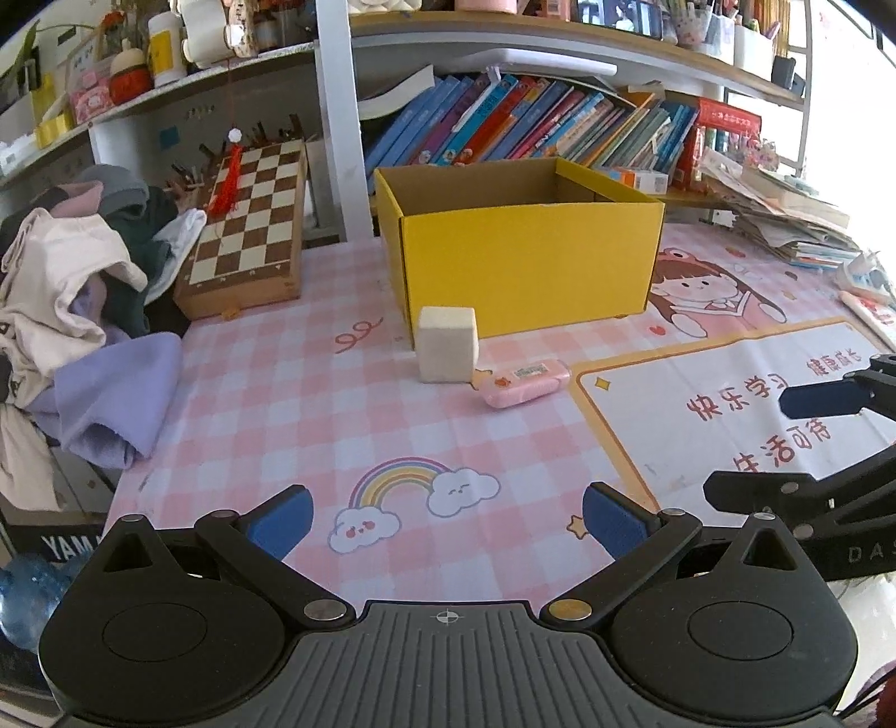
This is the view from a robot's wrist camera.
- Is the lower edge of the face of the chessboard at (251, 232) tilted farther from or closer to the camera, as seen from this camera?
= Closer to the camera.
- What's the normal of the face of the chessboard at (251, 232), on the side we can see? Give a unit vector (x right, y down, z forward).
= (0.04, -0.45, -0.89)
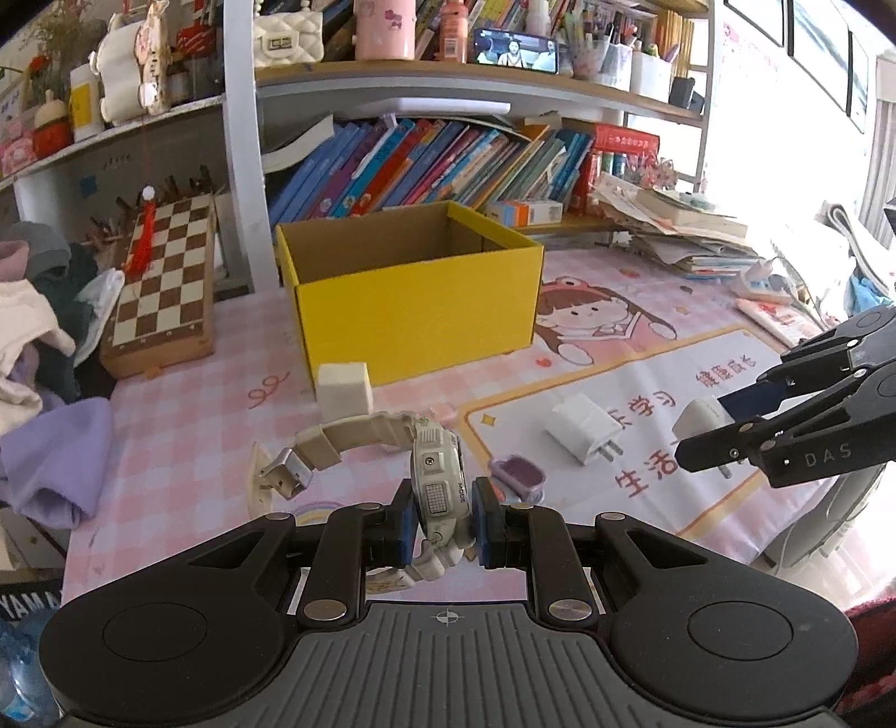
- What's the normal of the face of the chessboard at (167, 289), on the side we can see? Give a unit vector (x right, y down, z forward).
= (0.18, -0.51, -0.84)
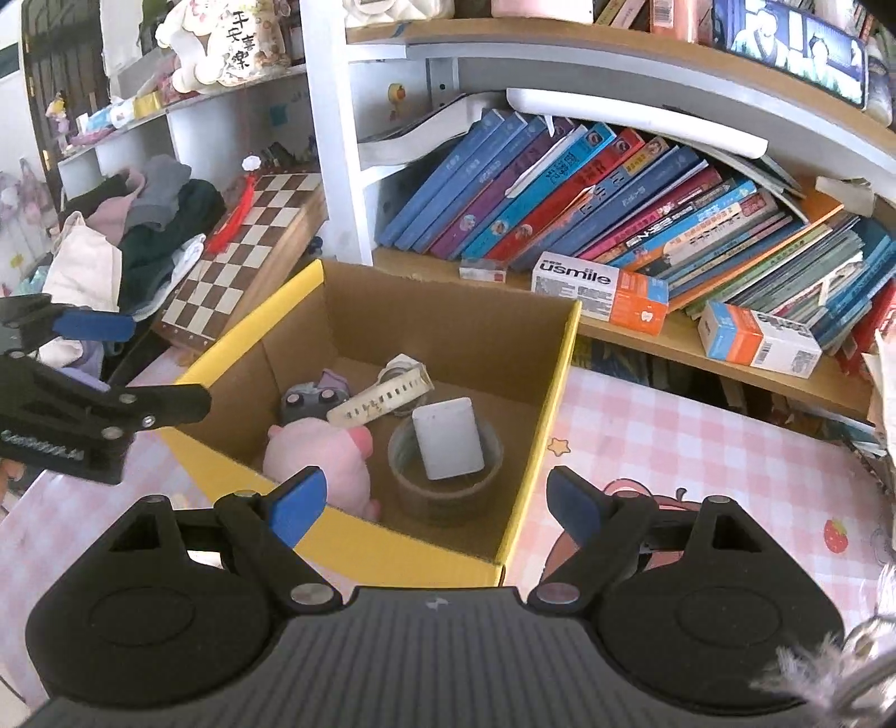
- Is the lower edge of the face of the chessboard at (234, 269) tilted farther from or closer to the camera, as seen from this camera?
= Closer to the camera.
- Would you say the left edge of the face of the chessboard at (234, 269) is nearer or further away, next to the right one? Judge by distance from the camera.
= Further away.
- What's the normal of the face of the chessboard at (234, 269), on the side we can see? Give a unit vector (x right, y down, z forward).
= (-0.20, -0.43, -0.88)
